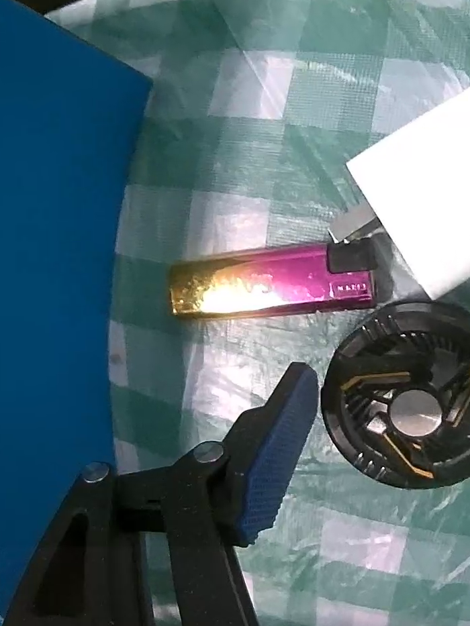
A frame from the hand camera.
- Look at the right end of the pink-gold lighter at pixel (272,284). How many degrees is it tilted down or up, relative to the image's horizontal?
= up by 6 degrees
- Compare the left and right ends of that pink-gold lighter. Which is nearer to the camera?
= right
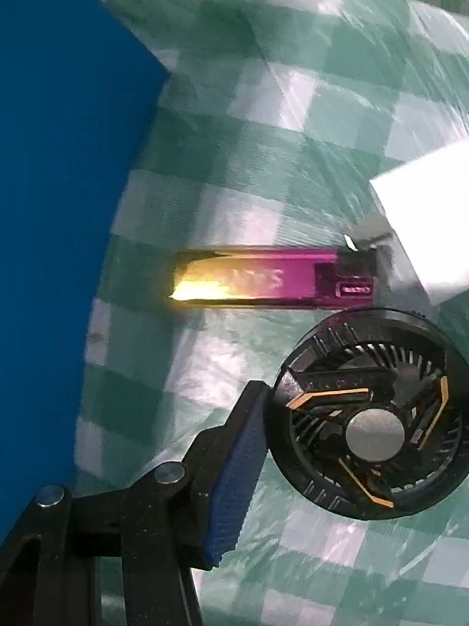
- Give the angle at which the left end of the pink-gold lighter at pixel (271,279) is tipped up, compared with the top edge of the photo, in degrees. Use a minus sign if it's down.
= 1
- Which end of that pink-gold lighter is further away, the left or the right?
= left
